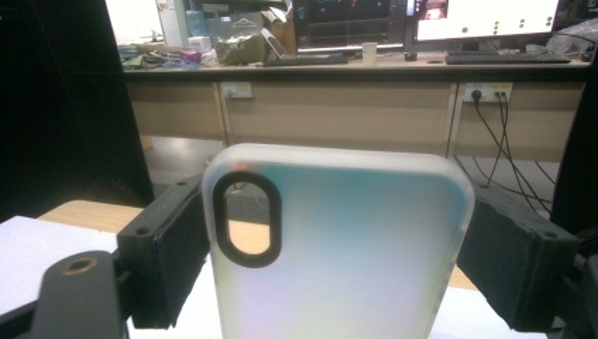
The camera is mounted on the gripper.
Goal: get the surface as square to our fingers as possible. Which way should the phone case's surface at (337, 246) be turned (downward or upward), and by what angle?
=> Turn it 8 degrees up
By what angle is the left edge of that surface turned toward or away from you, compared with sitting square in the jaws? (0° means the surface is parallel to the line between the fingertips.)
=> 4 degrees away
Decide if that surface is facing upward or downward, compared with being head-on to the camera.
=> Down
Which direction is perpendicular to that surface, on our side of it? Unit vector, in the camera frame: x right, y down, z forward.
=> [-0.07, 0.44, -0.89]
